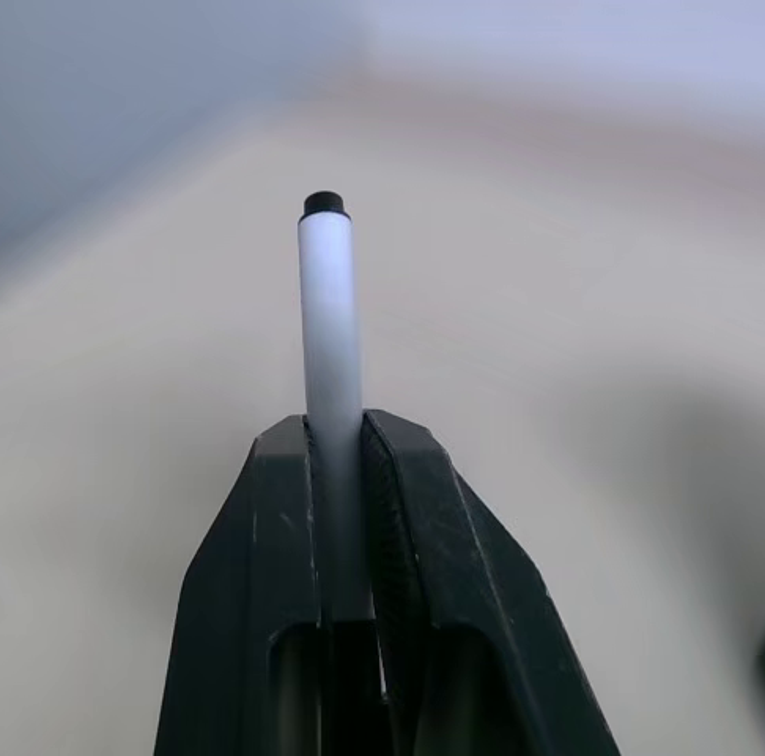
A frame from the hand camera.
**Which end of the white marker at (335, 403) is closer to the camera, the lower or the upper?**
the lower end

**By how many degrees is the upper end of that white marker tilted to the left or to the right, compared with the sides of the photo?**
5 degrees to the left

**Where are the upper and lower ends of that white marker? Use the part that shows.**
(317, 192) and (353, 619)

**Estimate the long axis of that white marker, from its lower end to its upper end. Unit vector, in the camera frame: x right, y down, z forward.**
[-0.11, -0.93, 0.35]

